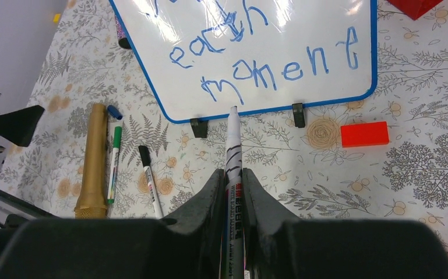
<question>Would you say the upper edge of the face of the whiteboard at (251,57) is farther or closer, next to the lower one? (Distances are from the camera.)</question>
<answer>Closer</answer>
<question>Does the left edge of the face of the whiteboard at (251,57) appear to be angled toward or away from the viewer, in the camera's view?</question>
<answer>Away</answer>
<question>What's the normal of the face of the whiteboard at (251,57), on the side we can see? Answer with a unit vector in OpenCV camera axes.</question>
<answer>[-0.32, 0.56, -0.77]</answer>
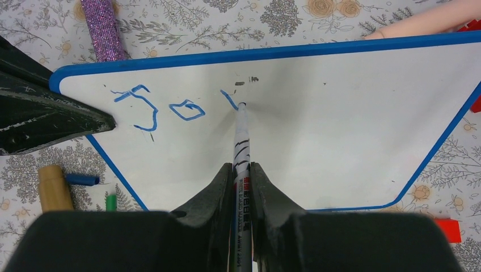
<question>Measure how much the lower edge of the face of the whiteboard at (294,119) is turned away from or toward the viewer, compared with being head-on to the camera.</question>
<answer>42 deg away</answer>
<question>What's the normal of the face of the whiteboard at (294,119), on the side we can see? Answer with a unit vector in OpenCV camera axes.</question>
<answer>[0.00, 0.71, -0.70]</answer>
